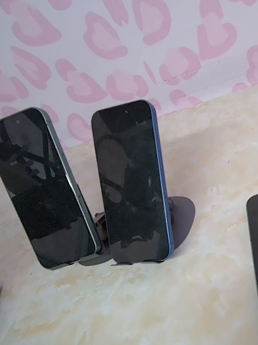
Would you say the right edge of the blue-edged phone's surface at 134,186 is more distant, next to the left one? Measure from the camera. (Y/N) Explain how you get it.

Normal (right, down, forward): (-0.61, -0.06, -0.79)
Result: N

